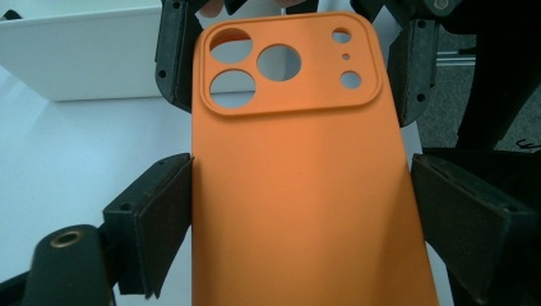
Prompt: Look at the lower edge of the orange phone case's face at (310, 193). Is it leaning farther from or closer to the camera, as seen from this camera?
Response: Closer.

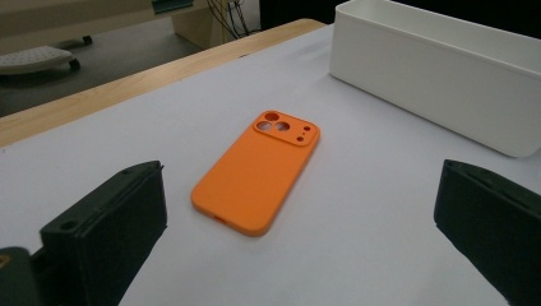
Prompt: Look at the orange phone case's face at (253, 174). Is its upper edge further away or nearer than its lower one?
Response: Further away.

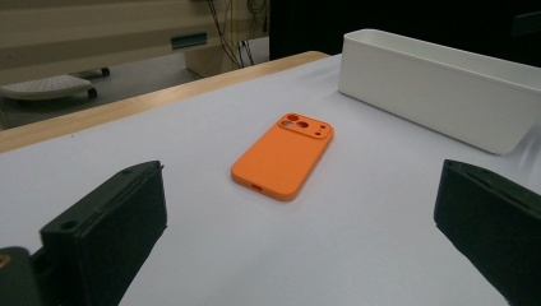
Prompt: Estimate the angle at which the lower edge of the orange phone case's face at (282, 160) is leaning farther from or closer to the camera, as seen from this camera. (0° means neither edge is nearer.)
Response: Closer by 51°.

